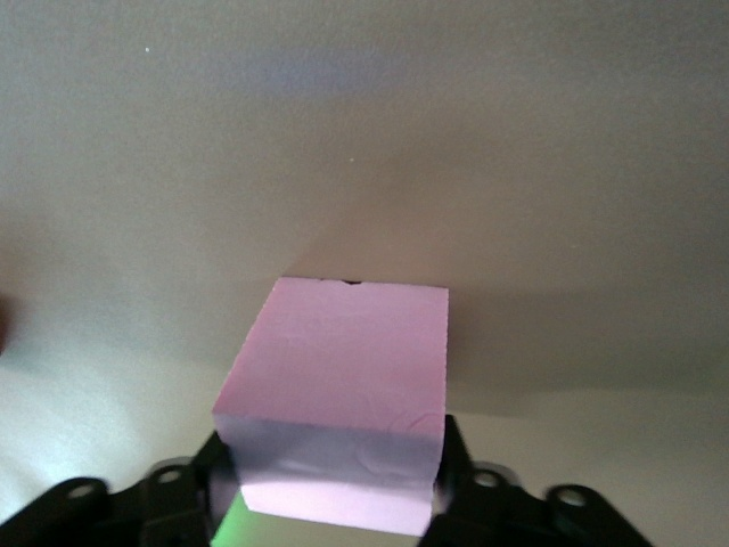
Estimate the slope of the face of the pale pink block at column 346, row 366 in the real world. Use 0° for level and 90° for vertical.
86°
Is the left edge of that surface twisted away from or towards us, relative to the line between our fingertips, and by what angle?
away by 1°
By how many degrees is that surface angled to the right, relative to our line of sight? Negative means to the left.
-5
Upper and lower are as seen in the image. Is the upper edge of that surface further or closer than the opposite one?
further
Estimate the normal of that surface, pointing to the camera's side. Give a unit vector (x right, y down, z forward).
[-0.04, -0.75, -0.66]
